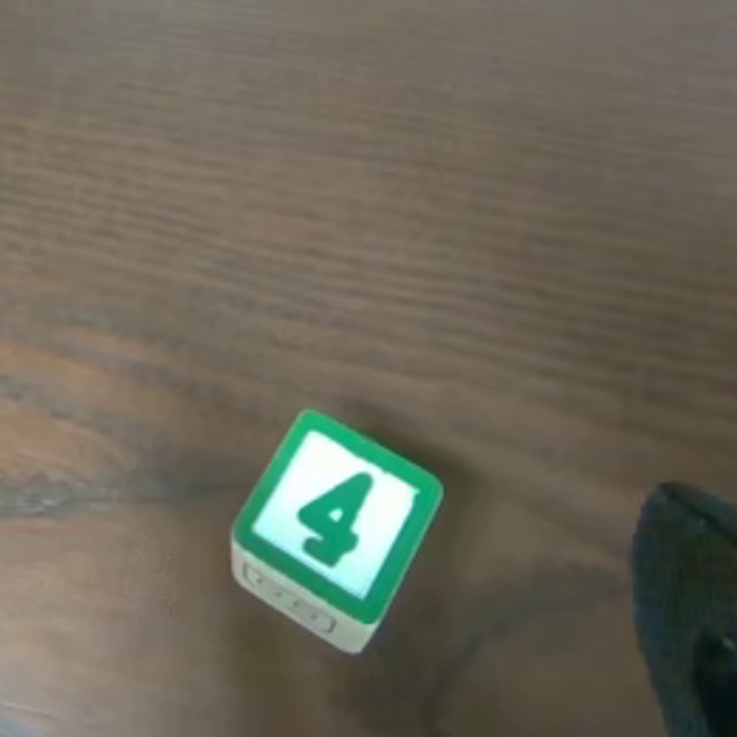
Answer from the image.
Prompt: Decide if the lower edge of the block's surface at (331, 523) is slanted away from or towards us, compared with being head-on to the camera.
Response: towards us

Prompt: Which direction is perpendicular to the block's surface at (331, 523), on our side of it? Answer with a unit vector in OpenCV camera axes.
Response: (0.08, -0.40, -0.91)

